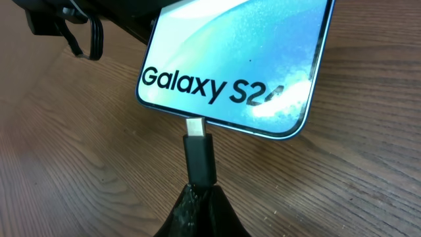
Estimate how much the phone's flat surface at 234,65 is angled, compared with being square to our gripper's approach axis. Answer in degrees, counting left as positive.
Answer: 26
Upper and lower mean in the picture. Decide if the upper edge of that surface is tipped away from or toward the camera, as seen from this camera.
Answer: away
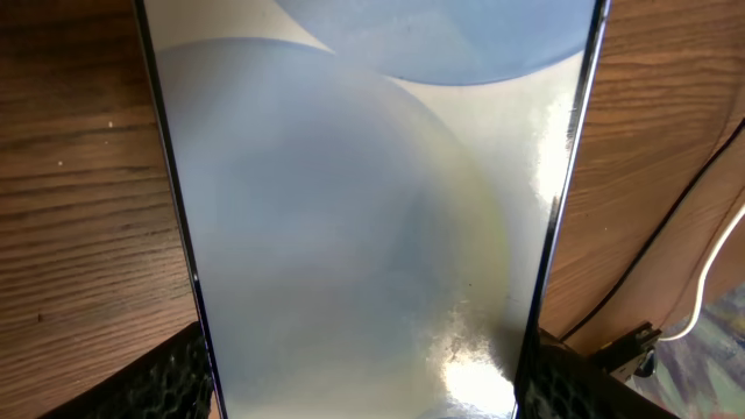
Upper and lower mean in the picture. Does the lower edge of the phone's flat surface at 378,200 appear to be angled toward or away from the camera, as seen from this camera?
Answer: away
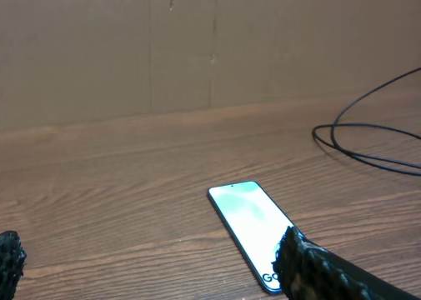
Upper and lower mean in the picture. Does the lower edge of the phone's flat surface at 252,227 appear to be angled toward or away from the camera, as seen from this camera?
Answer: toward
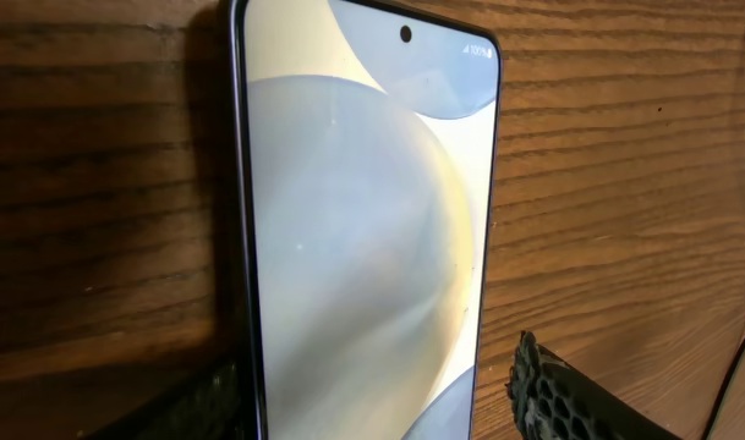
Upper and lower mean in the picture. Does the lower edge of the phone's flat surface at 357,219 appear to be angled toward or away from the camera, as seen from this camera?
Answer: away
